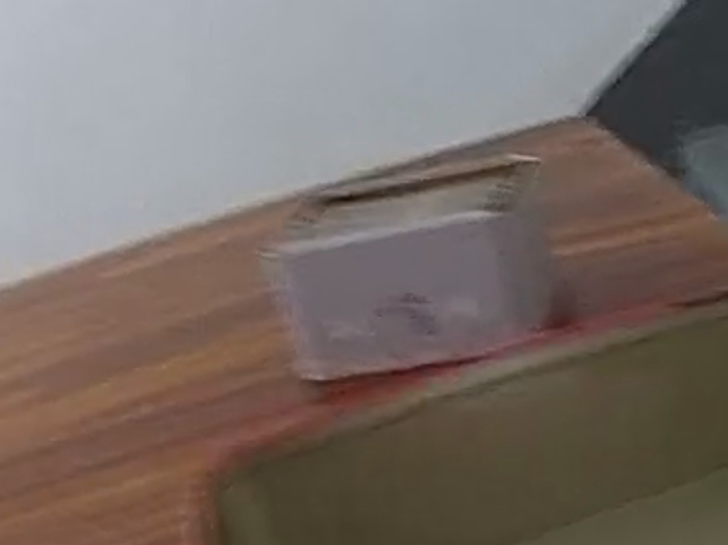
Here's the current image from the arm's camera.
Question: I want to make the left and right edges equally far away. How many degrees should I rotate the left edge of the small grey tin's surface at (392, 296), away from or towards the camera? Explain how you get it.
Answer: Normal (right, down, forward): x=-0.28, y=0.35, z=-0.89
Result: Turn it towards the camera by 16°

